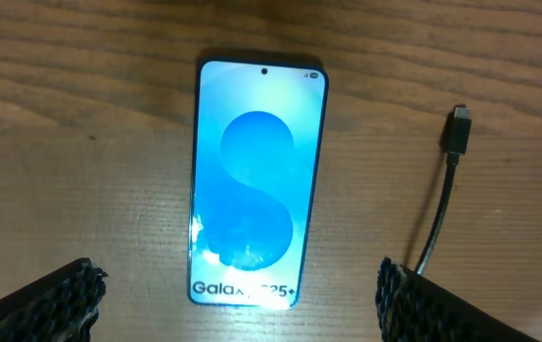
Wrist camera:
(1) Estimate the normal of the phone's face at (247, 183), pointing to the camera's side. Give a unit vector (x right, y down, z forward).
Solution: (0.13, 0.23, -0.96)
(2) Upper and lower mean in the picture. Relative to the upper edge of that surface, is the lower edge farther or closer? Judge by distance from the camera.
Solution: farther
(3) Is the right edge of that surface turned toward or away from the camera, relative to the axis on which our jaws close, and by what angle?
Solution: 3° away
